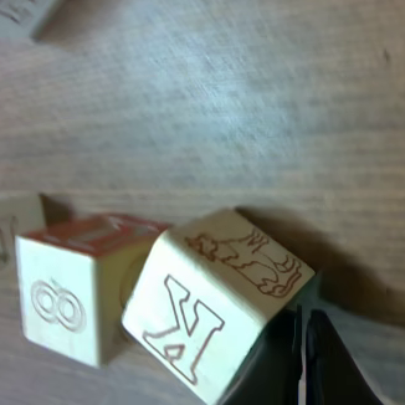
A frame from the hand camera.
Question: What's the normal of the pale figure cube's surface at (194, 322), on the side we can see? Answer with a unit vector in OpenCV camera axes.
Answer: x=-0.58, y=0.14, z=-0.80

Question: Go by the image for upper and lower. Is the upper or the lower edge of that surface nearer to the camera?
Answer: upper

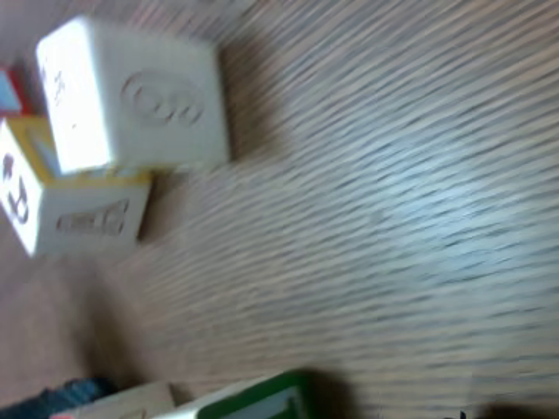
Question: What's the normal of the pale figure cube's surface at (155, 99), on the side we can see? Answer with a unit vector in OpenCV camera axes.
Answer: x=0.57, y=-0.01, z=-0.82

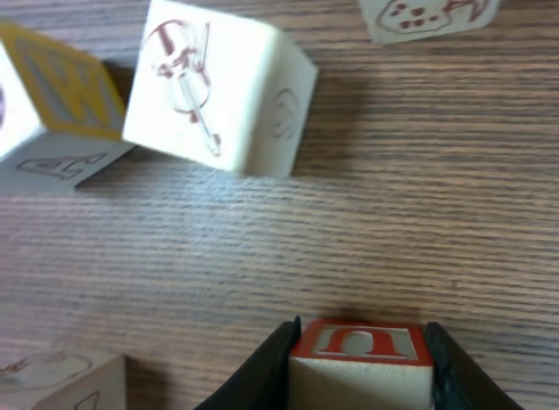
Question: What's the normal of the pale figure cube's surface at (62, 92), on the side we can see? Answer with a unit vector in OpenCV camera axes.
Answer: x=0.83, y=-0.43, z=-0.36

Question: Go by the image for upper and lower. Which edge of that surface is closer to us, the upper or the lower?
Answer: lower

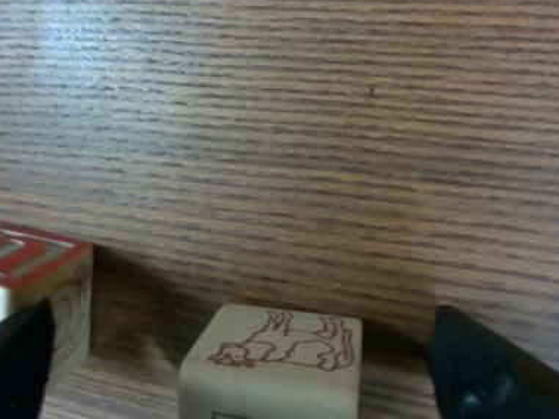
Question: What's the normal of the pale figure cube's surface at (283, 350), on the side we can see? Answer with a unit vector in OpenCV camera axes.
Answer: x=0.04, y=-0.97, z=-0.23

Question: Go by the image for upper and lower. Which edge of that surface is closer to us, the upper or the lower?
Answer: lower

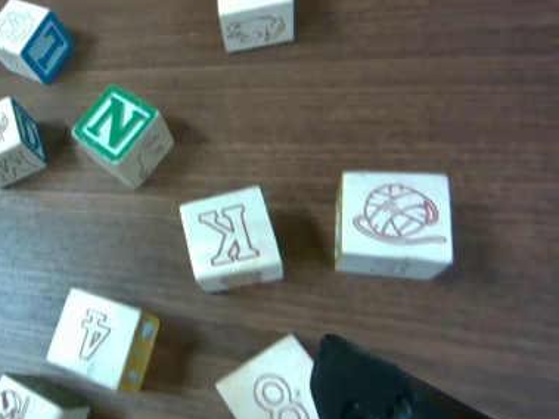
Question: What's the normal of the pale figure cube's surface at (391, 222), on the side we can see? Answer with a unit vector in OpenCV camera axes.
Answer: x=-0.02, y=-0.30, z=-0.95

